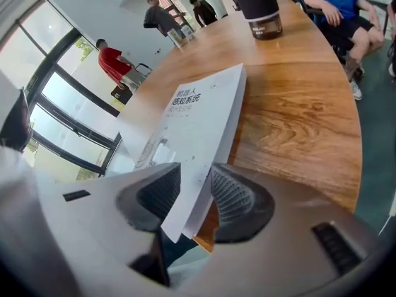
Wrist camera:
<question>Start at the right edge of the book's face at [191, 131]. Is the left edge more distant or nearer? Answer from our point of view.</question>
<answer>more distant</answer>
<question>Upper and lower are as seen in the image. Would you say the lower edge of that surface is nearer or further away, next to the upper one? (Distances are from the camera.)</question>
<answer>nearer</answer>
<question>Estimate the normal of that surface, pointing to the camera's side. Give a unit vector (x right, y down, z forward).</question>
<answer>(-0.58, -0.30, -0.76)</answer>
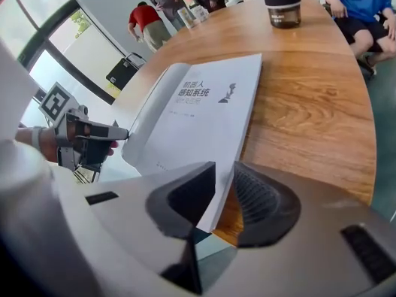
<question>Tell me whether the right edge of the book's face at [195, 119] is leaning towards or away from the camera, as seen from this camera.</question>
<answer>towards</answer>
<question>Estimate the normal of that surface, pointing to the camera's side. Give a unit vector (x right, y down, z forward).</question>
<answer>(-0.57, -0.24, -0.79)</answer>
